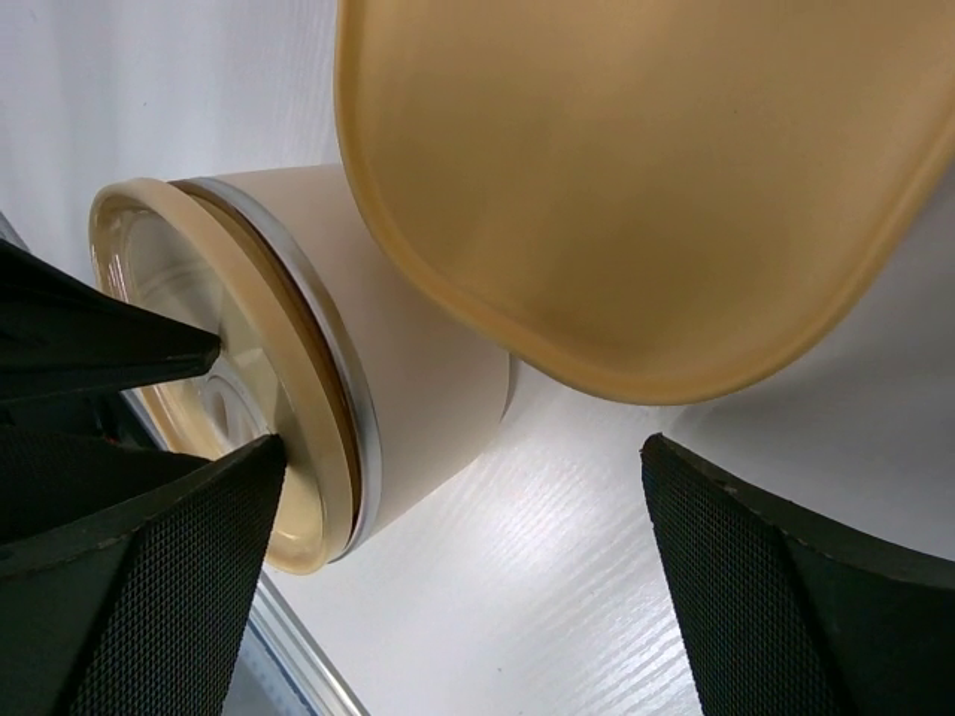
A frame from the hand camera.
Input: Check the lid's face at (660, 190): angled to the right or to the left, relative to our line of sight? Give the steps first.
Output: Normal (right, down, forward): (-0.66, 0.29, -0.69)
Result: left
